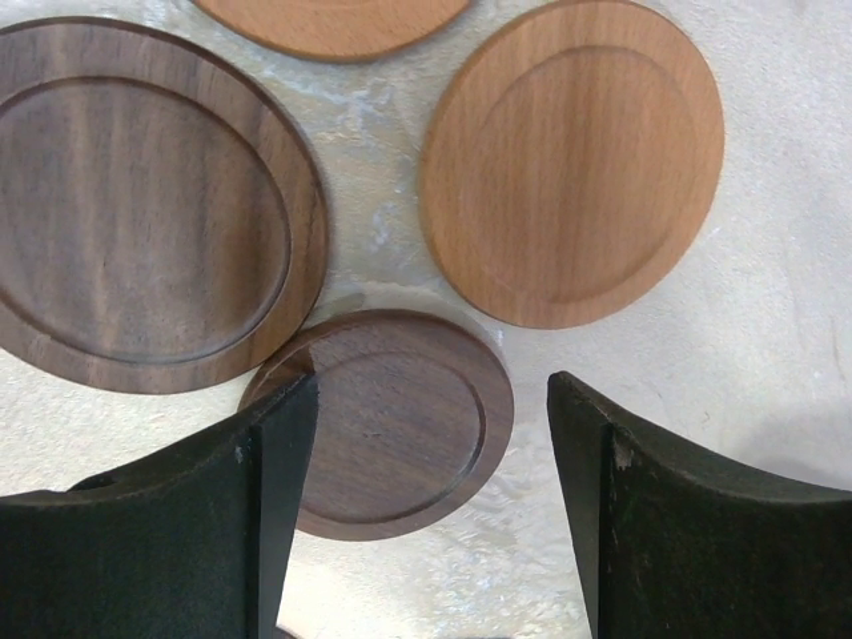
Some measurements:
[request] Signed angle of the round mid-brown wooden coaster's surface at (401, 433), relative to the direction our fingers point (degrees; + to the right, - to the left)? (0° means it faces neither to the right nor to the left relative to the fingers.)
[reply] 13
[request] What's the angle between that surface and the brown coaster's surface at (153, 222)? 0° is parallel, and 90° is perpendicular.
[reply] 4°
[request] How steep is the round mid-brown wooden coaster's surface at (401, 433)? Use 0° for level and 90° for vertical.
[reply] 3°
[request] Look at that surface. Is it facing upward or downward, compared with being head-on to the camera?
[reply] Down
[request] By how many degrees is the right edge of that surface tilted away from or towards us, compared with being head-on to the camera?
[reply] Away by 11°
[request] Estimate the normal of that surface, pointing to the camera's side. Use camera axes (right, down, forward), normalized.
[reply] (0.18, 0.45, -0.87)
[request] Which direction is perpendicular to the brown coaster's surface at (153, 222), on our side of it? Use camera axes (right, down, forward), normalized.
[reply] (0.25, 0.47, -0.85)
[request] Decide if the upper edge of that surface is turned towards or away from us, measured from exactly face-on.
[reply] Towards
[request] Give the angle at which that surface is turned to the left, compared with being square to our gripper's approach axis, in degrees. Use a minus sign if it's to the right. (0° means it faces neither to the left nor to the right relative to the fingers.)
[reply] -17
